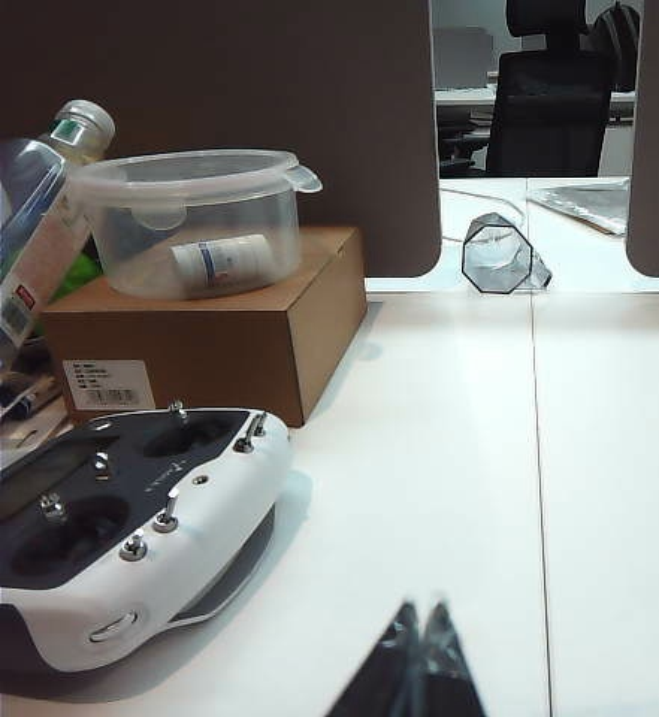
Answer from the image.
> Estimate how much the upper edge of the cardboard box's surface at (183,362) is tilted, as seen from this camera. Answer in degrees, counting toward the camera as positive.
29
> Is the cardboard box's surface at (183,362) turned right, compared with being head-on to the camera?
no
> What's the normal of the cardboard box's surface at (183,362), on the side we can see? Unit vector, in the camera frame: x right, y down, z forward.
[-0.24, 0.43, -0.87]
